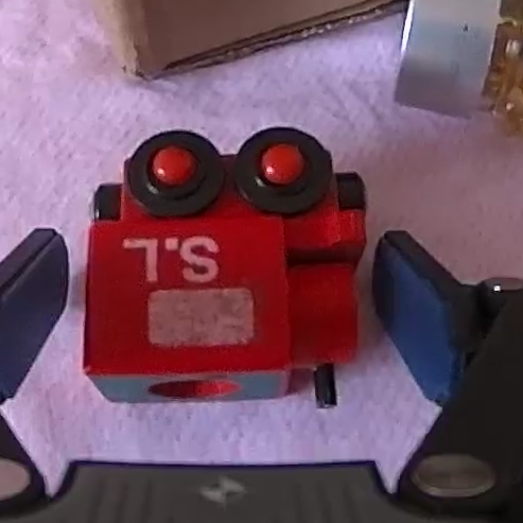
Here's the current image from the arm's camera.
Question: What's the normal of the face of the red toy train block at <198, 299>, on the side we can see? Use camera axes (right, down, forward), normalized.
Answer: [0.04, -0.28, -0.96]

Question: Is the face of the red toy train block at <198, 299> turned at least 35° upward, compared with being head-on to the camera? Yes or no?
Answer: no

